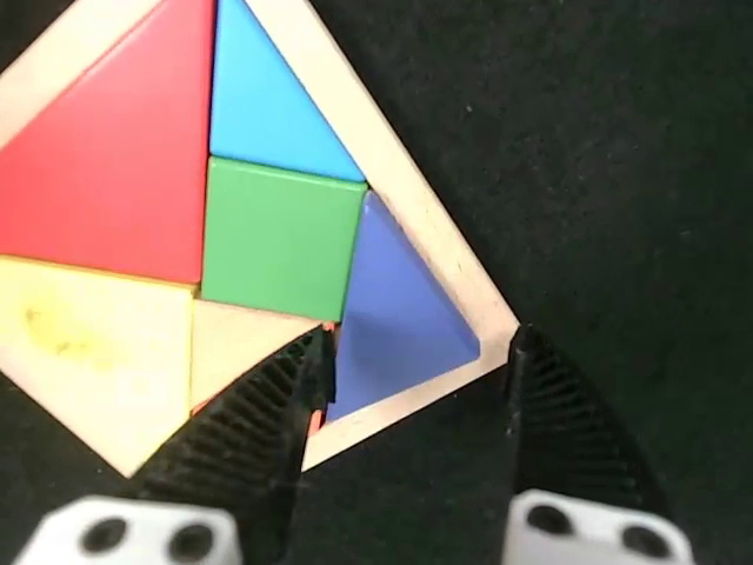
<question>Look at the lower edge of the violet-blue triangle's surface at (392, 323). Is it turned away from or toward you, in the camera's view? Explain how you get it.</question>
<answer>Normal (right, down, forward): (-0.01, 0.43, -0.90)
Result: away from me</answer>
